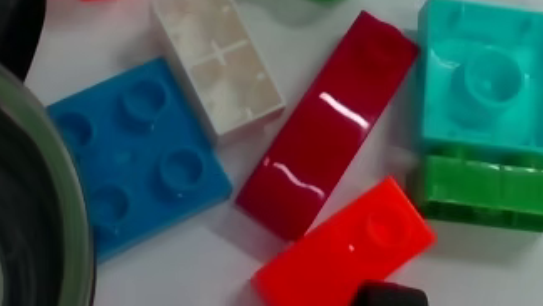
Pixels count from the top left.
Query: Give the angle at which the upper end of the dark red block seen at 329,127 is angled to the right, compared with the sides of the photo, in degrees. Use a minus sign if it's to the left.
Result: 31
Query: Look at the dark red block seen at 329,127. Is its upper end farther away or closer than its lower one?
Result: Farther away.
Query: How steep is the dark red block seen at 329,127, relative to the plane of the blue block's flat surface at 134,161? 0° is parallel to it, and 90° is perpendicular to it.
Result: 4°.
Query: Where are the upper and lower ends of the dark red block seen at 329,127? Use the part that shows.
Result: 391,26 and 268,228
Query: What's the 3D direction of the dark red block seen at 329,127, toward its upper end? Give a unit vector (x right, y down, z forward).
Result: [0.51, -0.82, 0.26]
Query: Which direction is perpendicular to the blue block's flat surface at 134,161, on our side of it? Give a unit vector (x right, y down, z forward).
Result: [0.20, -0.26, -0.94]
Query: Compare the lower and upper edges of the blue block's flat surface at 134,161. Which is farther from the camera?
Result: Upper.
